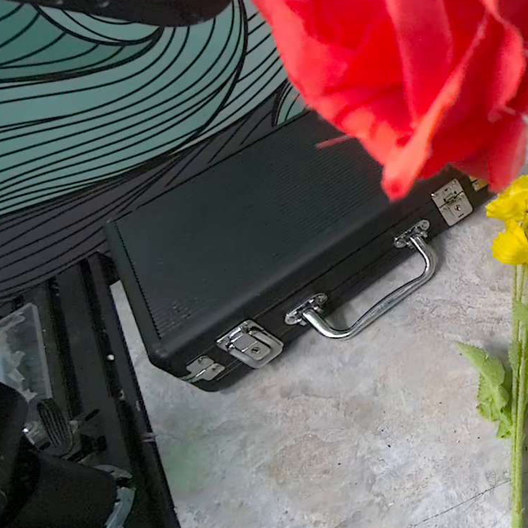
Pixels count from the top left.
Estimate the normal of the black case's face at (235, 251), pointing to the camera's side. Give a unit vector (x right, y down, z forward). [-0.57, -0.59, -0.57]
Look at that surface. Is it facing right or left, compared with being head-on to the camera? left
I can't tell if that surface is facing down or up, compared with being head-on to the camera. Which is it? up
